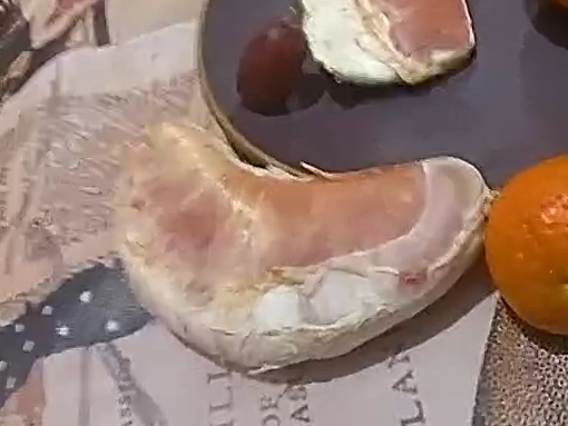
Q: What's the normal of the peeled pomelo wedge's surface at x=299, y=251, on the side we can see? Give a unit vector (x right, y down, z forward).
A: [-0.47, -0.43, -0.77]
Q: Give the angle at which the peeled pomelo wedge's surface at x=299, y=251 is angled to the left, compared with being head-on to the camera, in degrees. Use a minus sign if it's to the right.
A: 30
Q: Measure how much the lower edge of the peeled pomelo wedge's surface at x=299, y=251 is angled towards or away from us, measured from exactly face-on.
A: 25° towards
